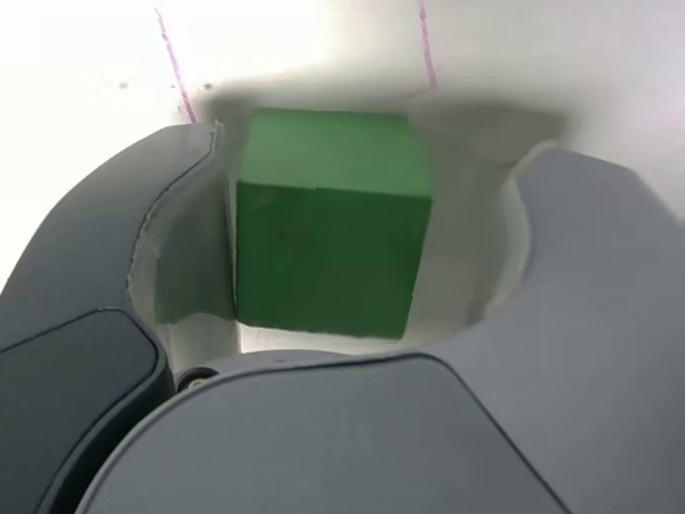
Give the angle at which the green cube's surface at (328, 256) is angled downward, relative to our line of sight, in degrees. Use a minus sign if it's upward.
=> 32
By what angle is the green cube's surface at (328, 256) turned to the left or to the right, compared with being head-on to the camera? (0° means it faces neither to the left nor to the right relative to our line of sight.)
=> 4° right
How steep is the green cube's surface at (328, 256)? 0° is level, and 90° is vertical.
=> 6°
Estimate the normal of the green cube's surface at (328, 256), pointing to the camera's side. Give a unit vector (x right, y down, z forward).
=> [0.09, 0.54, -0.84]
